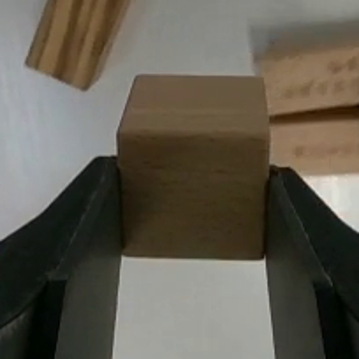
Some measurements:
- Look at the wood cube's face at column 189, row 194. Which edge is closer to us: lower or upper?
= The upper edge.
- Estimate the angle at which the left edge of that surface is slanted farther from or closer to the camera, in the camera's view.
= 6 degrees farther from the camera.
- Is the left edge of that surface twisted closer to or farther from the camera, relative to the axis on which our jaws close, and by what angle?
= 5 degrees farther from the camera.
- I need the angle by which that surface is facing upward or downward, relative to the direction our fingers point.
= 31 degrees upward.
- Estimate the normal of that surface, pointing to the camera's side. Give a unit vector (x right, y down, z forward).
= (-0.10, 0.45, -0.89)
